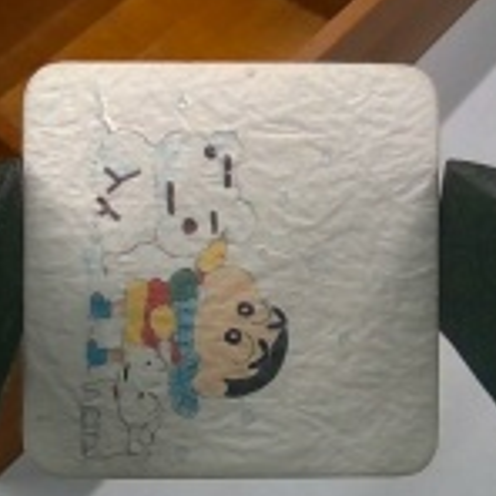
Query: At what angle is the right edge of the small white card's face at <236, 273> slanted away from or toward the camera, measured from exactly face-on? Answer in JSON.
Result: {"direction": "away", "degrees": 4}
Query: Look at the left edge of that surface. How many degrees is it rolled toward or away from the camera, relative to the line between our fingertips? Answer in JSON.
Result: {"direction": "none", "degrees": 0}
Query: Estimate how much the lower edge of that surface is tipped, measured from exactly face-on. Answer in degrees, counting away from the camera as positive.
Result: 6
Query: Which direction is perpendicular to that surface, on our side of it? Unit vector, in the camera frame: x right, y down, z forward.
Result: [0.09, 0.06, -0.99]
